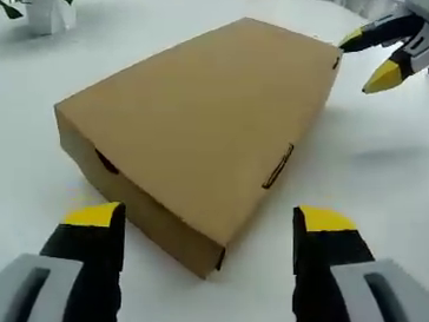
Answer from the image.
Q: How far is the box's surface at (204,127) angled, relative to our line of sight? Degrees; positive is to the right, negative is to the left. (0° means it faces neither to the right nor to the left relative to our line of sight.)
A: 7
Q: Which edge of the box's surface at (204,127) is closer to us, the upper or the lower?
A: Lower.
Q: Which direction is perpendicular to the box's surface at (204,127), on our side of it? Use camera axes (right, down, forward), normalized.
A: [0.11, -0.64, -0.76]
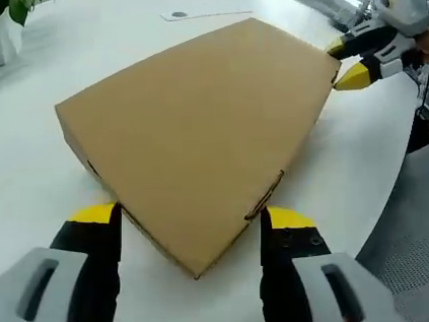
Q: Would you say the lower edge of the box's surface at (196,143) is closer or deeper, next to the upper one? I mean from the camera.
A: Closer.
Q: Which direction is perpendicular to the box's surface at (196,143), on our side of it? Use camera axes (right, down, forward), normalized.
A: [0.15, -0.51, -0.85]
